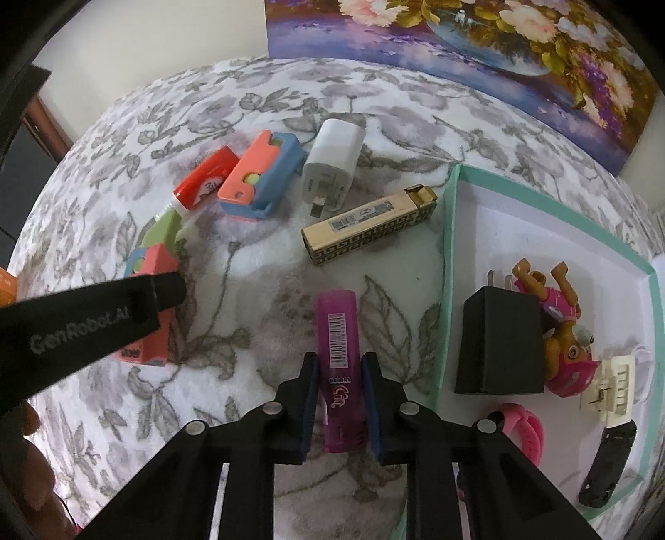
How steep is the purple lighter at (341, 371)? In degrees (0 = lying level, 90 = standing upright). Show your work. Ends: upper (335, 290); lower (347, 451)
Axis, lower to upper (right, down, forward): x=-0.06, y=-0.92, z=0.39
Up: x=-0.05, y=-0.39, z=-0.92
Result: 0 degrees
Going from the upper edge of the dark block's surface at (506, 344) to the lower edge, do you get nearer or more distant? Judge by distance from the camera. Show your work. Normal (right, down, forward): x=-0.06, y=-0.46, z=-0.89
Result: Nearer
